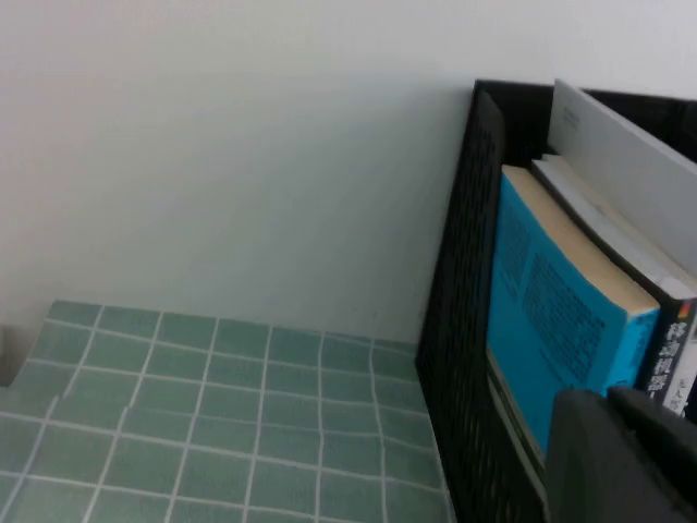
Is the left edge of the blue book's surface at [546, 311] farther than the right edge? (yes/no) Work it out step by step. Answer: Normal (right, down, forward): [-0.99, -0.01, -0.17]
Result: Yes
